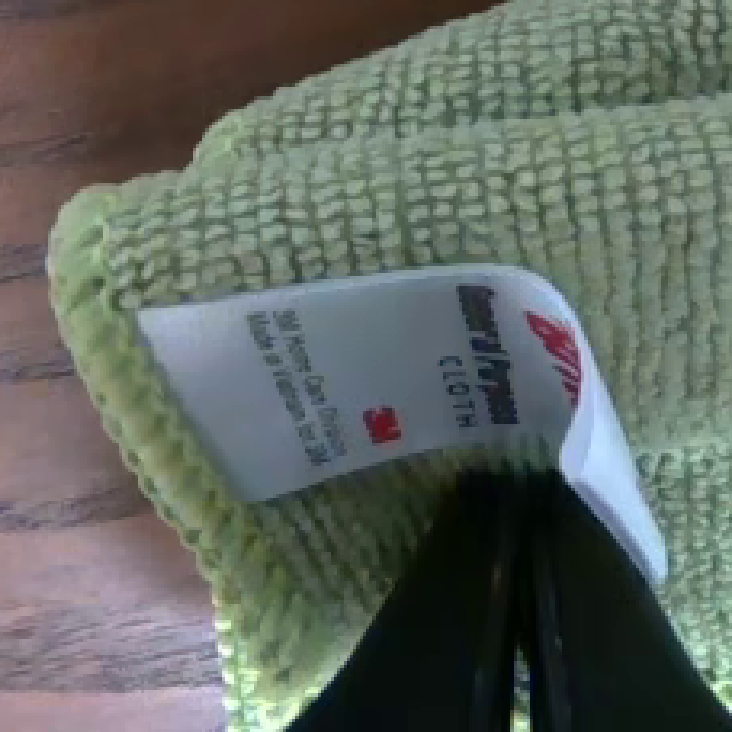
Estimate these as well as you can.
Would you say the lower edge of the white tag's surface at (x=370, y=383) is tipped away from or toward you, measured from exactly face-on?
away

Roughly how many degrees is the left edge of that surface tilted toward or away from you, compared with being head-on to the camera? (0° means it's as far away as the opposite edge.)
4° away

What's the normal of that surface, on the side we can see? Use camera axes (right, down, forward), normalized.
x=-0.06, y=0.68, z=-0.73

